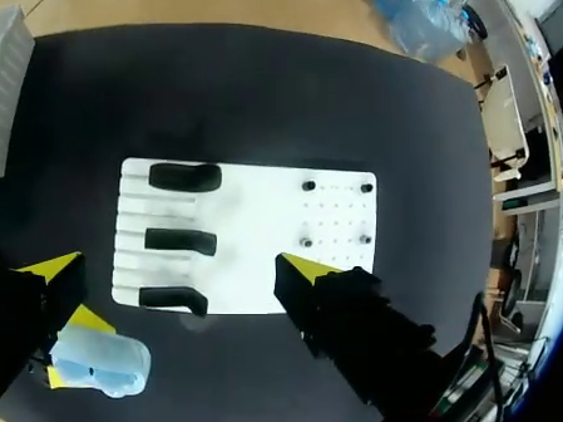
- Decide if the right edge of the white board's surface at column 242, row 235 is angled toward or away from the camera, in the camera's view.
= away
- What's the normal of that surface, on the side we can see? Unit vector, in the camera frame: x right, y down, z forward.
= x=0.31, y=-0.02, z=-0.95
